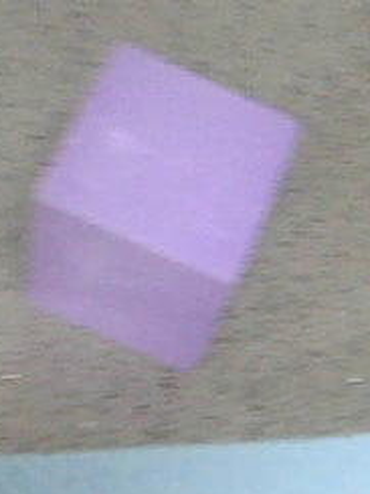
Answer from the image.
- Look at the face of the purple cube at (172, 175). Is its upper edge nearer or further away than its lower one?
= Further away.
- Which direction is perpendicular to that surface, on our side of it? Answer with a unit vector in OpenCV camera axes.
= [0.19, -0.52, -0.83]
